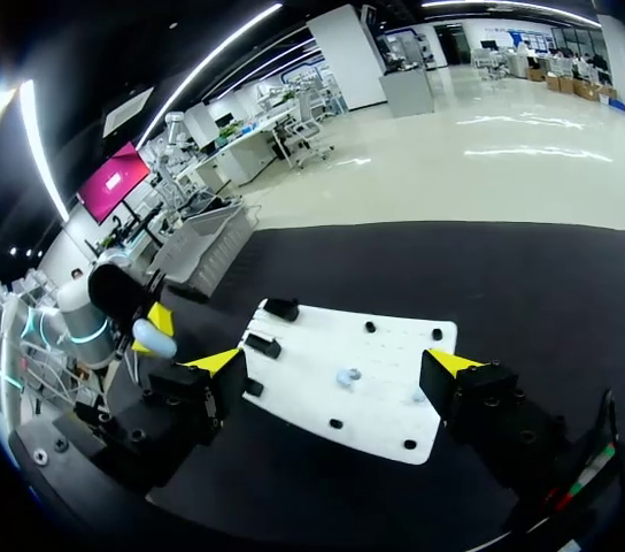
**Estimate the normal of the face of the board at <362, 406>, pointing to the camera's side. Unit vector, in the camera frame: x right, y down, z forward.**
x=-0.44, y=-0.62, z=-0.65

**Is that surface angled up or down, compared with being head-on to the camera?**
Up

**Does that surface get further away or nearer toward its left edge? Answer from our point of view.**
Further away

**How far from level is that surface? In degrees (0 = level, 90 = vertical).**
0 deg

